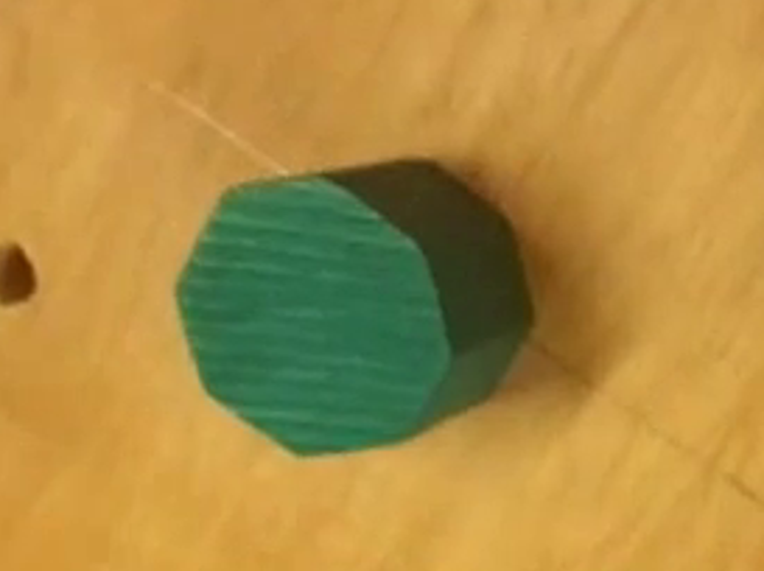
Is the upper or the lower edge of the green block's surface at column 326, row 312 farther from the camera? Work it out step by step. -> Normal (right, down, forward): x=-0.35, y=0.17, z=-0.92
Result: The lower edge.
